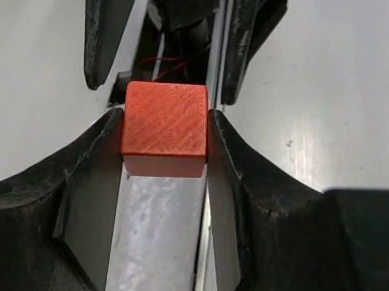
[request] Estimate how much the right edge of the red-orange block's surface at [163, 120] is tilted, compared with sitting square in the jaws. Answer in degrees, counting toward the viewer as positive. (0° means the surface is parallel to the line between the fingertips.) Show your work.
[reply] Normal (right, down, forward): [0.06, -0.34, -0.94]
Line between the fingertips: [1.00, 0.00, 0.03]
Result: -2
